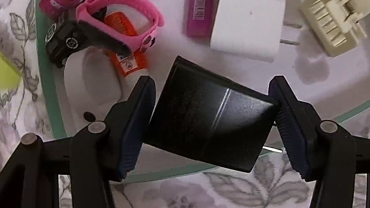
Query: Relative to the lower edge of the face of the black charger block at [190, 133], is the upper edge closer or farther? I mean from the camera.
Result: Closer.
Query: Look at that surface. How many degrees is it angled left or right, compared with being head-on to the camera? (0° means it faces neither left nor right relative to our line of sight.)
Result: Right by 2°.
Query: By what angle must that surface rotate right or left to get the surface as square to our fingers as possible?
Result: Turn it left by 7°.
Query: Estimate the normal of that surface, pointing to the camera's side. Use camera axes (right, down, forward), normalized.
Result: (0.01, 0.16, -0.99)
